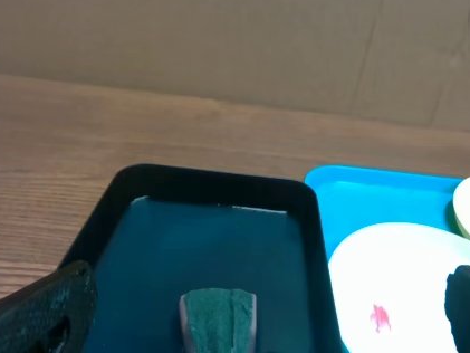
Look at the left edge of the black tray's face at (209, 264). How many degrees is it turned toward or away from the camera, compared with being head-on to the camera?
2 degrees toward

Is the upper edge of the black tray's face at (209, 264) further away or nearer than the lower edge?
further away

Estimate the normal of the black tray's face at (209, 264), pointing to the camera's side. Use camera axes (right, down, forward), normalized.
[0.08, -0.81, -0.58]

